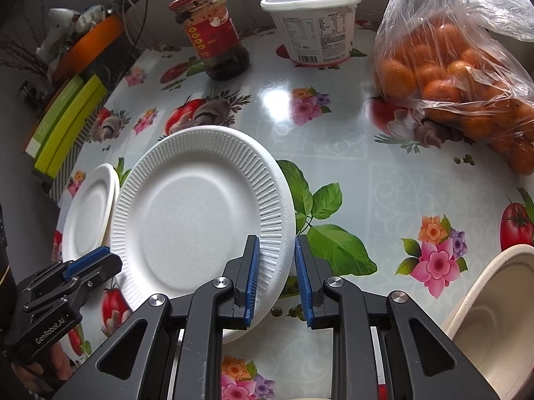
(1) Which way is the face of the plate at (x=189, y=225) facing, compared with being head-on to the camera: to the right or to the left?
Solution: to the left
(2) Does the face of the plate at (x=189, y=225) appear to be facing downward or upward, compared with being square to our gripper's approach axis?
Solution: upward
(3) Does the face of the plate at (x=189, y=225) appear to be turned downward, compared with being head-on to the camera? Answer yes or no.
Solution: no
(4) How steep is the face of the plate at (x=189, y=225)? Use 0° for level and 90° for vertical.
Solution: 8 degrees
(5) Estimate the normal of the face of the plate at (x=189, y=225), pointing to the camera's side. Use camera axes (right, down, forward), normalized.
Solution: (-0.26, -0.26, -0.93)
